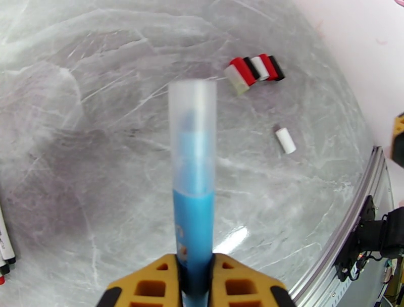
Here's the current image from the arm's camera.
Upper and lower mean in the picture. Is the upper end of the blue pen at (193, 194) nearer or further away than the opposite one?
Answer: Nearer.
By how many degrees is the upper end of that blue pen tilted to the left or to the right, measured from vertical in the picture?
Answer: 0°.
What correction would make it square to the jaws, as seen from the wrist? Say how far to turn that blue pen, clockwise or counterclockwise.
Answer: 0°.
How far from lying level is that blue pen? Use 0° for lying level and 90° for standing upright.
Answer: 23°.
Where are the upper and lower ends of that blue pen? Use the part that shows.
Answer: (193, 79) and (195, 306)
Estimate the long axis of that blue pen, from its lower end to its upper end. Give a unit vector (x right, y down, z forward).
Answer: (0.00, -0.97, -0.23)
